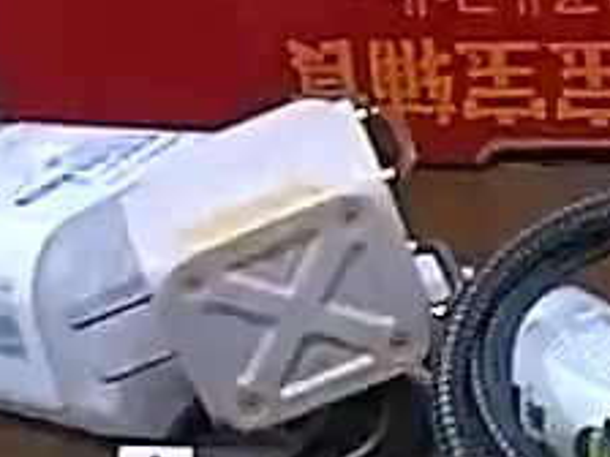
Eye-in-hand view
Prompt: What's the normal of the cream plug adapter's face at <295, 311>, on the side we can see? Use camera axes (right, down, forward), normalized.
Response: (0.20, 0.49, -0.85)

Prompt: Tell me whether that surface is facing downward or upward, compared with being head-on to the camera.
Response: Down.

